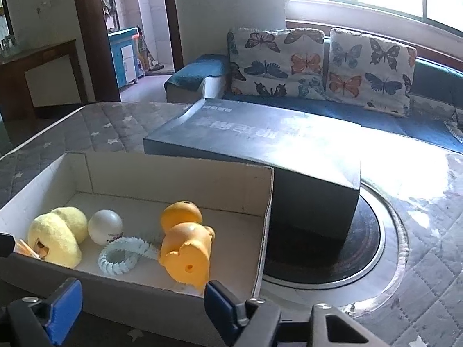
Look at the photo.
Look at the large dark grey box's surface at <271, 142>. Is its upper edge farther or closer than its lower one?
farther
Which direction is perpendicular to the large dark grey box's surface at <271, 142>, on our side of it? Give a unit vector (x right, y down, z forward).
(0.02, -0.85, -0.53)
